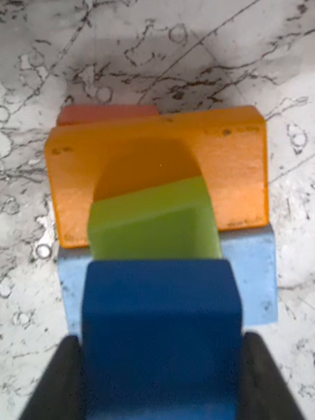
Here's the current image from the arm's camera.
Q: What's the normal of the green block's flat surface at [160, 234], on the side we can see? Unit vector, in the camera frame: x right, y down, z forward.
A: [0.01, 0.33, -0.95]
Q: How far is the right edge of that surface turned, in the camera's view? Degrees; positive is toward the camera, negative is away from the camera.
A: -1
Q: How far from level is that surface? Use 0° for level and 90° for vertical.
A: 10°
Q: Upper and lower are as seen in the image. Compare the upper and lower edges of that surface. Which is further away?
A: the lower edge
